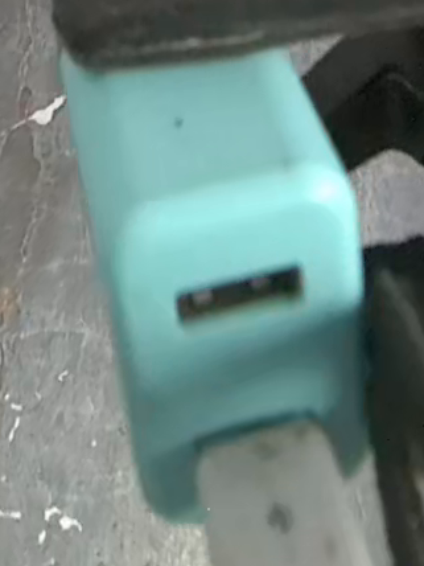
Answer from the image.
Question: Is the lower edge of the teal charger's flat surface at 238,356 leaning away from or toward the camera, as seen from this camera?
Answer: away from the camera

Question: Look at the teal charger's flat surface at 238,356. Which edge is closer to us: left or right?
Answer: the left edge

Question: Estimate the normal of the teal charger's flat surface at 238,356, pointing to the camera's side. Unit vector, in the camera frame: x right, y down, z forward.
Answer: [0.23, 0.69, -0.69]

